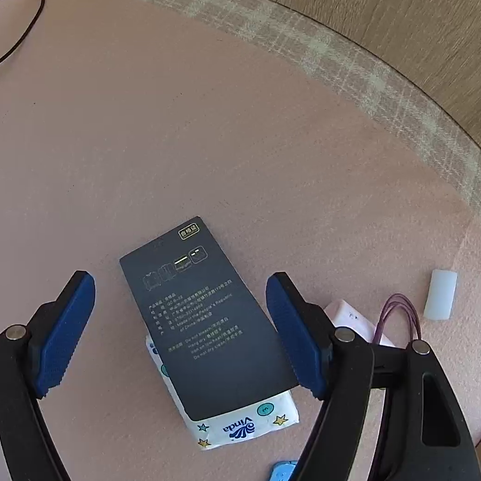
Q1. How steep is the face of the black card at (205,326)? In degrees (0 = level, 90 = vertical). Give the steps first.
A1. Normal (right, down, forward): [-0.19, -0.46, -0.87]
Up: [0.01, -0.04, -1.00]
Result: 28°

